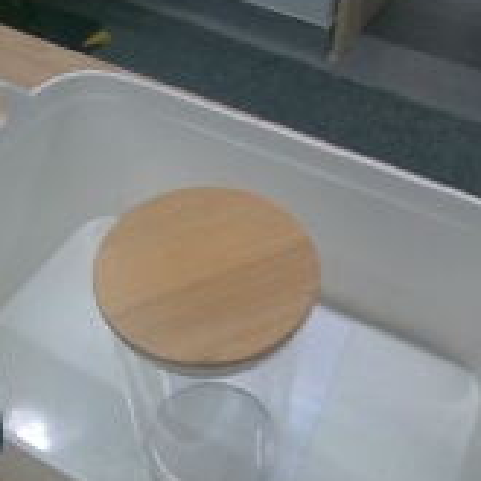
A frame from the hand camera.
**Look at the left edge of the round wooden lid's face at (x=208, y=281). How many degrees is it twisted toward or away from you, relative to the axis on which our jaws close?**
0°

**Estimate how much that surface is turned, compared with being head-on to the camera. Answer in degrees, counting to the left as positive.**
2

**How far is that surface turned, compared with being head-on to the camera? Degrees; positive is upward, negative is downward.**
38

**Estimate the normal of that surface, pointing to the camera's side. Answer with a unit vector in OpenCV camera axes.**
(0.01, -0.67, -0.75)

